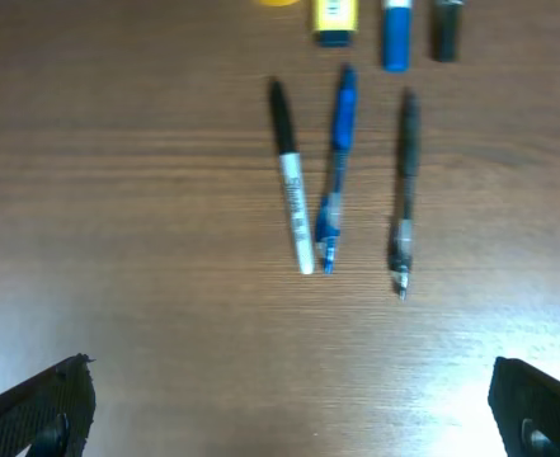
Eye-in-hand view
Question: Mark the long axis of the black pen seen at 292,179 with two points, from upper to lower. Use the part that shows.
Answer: 276,79 and 308,273

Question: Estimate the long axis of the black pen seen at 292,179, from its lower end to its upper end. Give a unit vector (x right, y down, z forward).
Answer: (-0.17, -0.98, -0.08)

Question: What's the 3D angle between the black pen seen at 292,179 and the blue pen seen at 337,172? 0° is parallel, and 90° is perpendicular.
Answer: 18 degrees

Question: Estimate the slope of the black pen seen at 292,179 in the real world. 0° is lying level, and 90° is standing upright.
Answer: 0 degrees

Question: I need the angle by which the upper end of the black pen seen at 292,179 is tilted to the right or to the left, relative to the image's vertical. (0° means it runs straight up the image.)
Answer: 10 degrees left

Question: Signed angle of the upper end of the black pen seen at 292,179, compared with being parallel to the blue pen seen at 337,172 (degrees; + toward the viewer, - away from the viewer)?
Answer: -4

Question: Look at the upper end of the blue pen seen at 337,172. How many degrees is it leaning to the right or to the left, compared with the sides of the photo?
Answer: 8 degrees right

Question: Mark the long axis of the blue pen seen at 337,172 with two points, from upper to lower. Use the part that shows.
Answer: 352,65 and 322,272

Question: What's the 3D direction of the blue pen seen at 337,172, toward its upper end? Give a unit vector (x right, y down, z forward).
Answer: (0.12, -0.98, -0.16)

